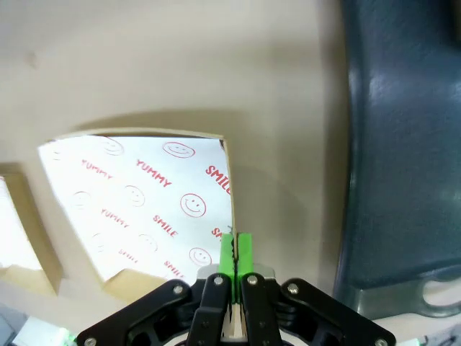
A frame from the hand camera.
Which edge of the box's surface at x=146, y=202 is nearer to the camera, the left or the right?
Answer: Right
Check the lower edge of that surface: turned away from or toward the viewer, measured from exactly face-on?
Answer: Away
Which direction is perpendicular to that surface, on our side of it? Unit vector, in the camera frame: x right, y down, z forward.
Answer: (-0.21, 0.48, -0.85)
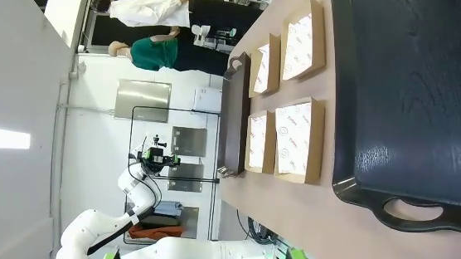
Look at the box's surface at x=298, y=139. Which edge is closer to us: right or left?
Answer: Right
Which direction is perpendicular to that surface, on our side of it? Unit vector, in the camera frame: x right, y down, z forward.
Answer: (-0.95, -0.02, -0.31)
